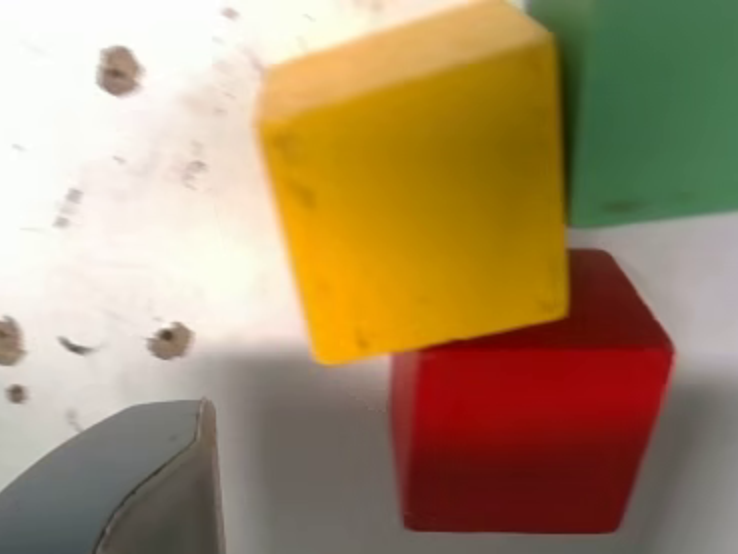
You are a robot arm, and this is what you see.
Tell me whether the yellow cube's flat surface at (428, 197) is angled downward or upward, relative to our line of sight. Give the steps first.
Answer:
Normal (right, down, forward): [0.06, 0.35, -0.93]
Result: Down.
